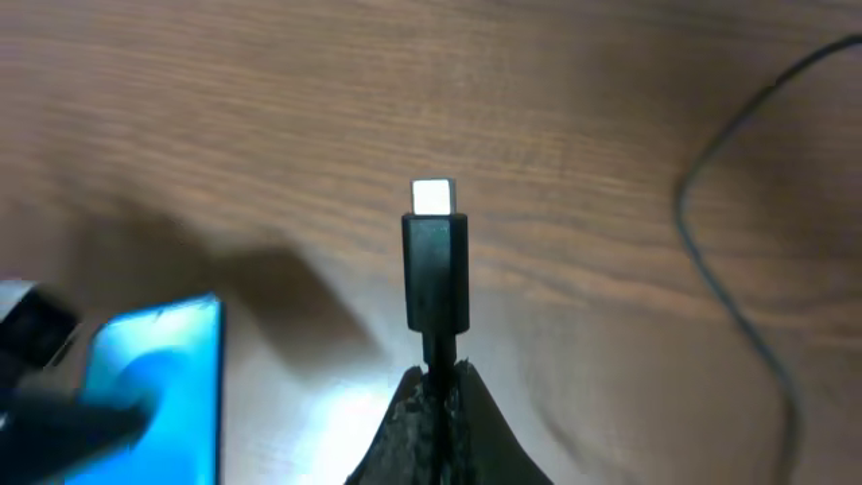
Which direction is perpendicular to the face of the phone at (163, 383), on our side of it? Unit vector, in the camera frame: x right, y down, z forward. [-0.09, -0.46, -0.89]
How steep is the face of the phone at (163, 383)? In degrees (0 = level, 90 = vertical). 28°
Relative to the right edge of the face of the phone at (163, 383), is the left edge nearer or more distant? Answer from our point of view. more distant
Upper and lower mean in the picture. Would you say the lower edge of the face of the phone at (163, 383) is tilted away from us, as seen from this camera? no
